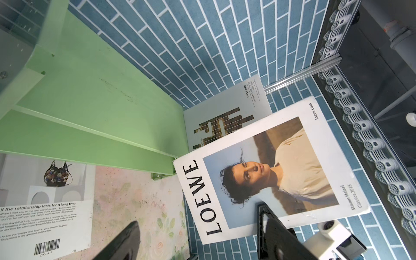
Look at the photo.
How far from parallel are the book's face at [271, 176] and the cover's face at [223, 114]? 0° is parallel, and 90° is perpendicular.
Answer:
12 deg
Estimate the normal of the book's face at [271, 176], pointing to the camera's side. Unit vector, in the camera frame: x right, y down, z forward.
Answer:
x=-0.28, y=-0.08, z=-0.96
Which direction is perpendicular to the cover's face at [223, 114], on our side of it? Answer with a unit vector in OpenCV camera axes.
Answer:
x=-0.32, y=-0.27, z=-0.91
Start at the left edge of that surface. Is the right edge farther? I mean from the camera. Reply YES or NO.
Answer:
NO
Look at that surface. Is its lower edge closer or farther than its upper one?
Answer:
Closer
